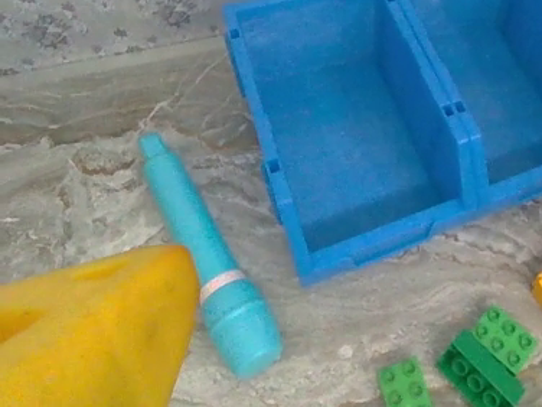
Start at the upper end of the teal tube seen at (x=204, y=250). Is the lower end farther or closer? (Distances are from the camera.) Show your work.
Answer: Ends: lower (x=264, y=368); upper (x=146, y=134)
Axis, upper to lower (right, down, forward): [0.45, 0.73, -0.51]
Result: Closer
